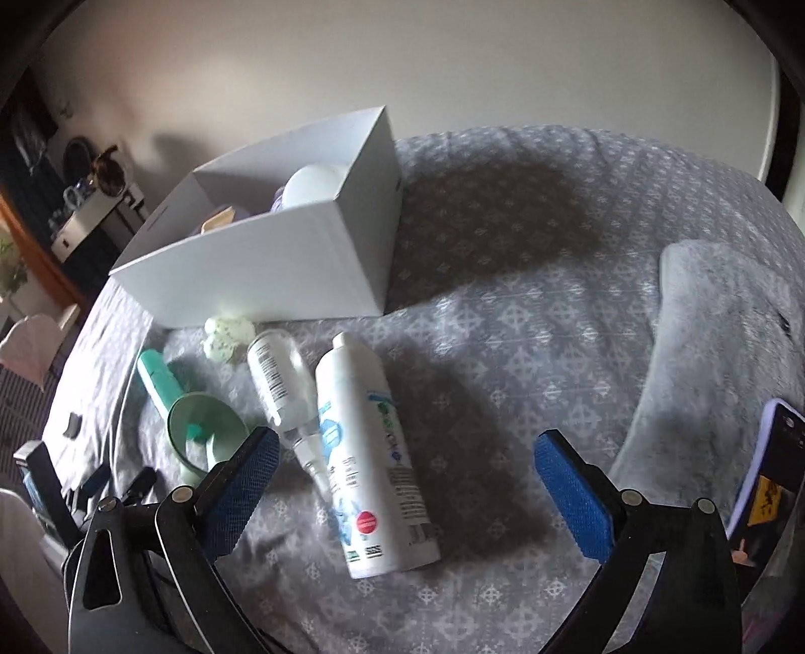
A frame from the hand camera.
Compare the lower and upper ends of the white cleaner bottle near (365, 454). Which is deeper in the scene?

upper

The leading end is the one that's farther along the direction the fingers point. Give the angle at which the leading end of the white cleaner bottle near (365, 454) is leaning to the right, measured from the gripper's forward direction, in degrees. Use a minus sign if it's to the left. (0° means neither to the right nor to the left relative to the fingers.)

-19

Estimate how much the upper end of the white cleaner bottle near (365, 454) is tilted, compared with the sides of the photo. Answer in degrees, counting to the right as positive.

-14

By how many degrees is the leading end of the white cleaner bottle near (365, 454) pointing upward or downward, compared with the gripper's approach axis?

35 degrees up

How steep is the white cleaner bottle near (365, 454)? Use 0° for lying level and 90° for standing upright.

3 degrees

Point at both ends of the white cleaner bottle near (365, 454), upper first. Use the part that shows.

(339, 333) and (398, 571)

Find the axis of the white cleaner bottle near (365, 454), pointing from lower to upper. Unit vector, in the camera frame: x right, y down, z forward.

(-0.27, -0.71, 0.65)

